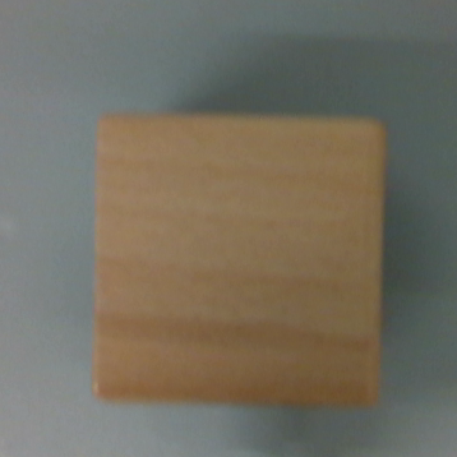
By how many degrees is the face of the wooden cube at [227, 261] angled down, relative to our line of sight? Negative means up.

5

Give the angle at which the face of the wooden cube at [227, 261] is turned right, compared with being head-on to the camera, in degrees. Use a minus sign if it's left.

-4

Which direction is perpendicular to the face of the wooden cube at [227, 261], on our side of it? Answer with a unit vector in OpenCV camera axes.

x=-0.07, y=0.05, z=-1.00

